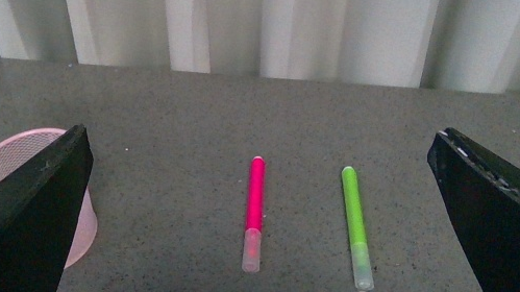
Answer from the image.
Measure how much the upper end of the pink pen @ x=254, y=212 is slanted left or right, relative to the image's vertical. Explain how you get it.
Ends: upper x=258, y=156; lower x=250, y=272
Result: 4 degrees right
